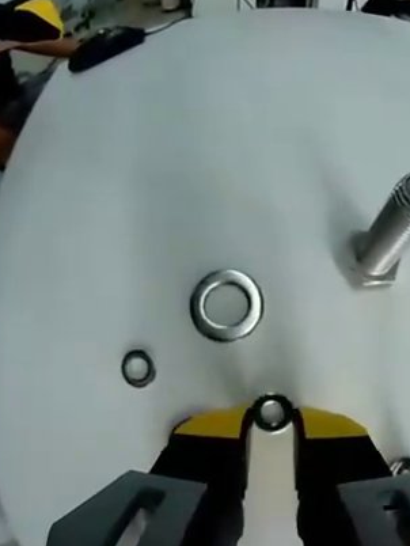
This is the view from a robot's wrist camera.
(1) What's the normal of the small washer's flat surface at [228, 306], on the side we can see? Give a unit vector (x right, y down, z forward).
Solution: x=-0.19, y=-0.38, z=-0.91
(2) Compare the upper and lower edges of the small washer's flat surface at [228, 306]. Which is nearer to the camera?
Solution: lower
